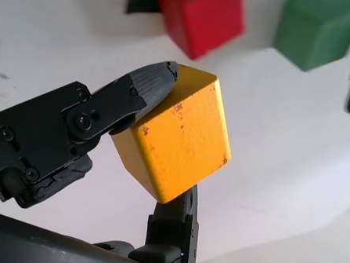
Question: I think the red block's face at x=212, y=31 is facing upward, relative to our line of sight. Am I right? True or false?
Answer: False

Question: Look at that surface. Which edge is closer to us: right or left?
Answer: The left edge

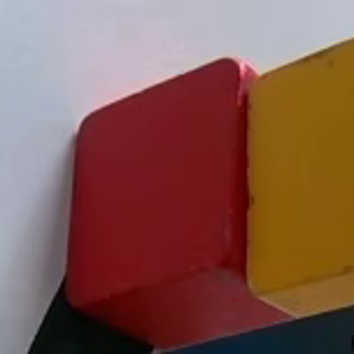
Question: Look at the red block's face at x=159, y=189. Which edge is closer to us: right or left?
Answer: The right edge

